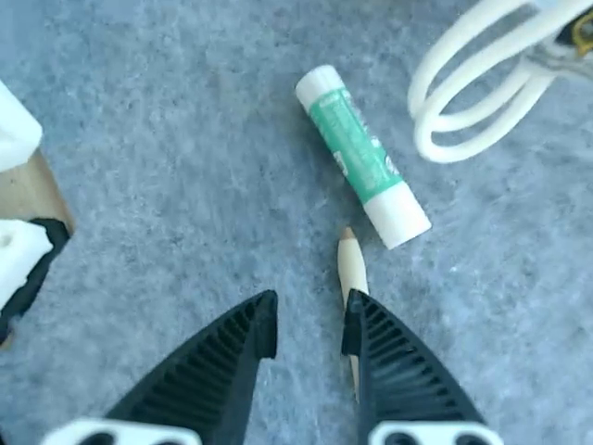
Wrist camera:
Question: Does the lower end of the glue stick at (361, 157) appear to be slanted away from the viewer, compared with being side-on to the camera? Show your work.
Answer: Ends: lower (411, 239); upper (309, 71)
Axis, upper to lower (right, down, forward): [0.48, 0.86, -0.17]
Result: no

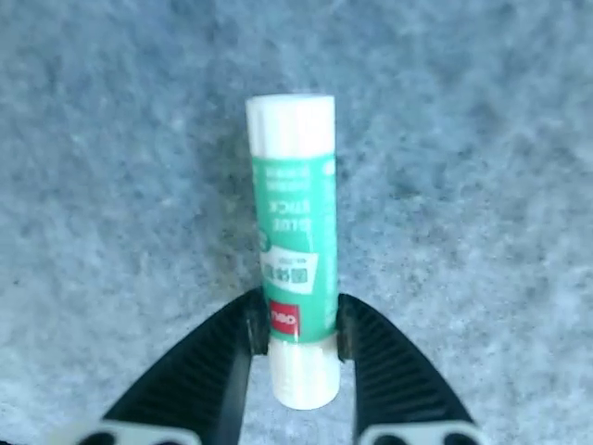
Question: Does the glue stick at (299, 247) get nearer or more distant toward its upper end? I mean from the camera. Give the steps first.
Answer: Ends: upper (287, 94); lower (311, 409)
Axis, lower to upper (right, down, forward): [-0.07, -0.92, -0.39]
Result: nearer

